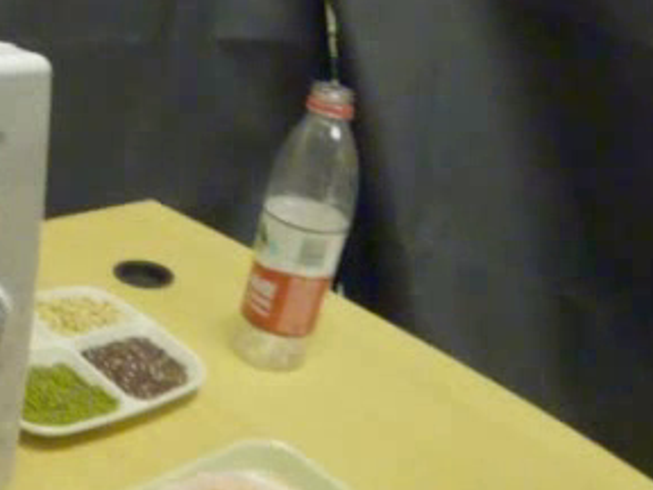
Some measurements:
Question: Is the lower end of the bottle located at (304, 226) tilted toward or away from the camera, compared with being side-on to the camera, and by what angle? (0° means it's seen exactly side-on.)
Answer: away by 17°

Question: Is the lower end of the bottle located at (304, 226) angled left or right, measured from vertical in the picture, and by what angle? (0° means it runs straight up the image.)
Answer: left by 14°

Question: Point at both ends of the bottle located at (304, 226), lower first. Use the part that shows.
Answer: (262, 367) and (332, 82)

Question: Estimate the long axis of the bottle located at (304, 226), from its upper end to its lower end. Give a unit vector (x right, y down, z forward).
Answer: x=-0.24, y=0.92, z=0.30

